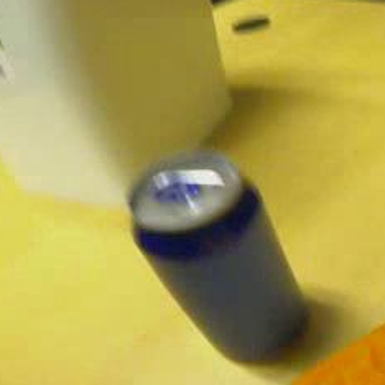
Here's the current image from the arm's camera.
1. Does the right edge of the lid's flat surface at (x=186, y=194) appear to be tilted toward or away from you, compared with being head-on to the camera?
Toward me.
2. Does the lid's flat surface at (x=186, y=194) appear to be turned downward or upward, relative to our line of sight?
Upward.
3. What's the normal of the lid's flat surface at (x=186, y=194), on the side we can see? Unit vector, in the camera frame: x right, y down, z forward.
x=-0.32, y=-0.69, z=-0.65
